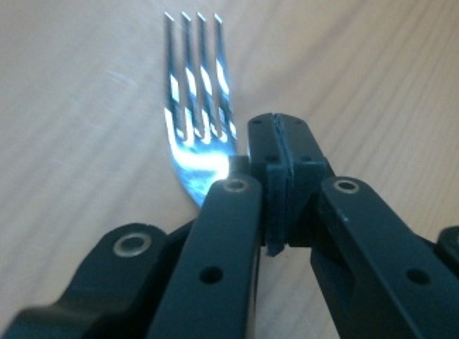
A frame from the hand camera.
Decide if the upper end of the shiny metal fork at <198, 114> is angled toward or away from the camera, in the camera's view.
away

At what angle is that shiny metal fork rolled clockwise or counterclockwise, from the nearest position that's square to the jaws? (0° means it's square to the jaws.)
counterclockwise by 6 degrees

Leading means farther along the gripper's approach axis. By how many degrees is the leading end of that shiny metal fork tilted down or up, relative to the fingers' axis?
up by 66 degrees

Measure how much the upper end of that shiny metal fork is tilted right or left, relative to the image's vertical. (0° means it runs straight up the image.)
left by 5 degrees

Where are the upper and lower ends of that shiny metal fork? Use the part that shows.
<190, 13> and <205, 205>

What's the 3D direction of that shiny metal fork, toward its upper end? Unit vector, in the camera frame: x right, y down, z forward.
[-0.09, -0.99, 0.12]

